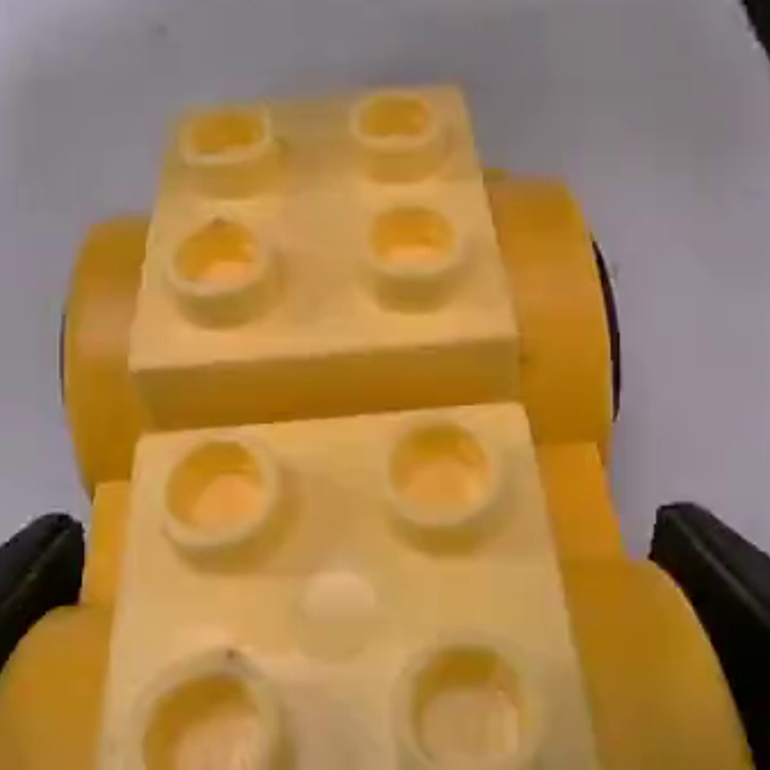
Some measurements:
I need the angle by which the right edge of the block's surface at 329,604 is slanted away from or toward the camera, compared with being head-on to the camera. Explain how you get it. Normal (right, down, forward): x=-0.02, y=-0.54, z=-0.84
Result: toward the camera by 5 degrees
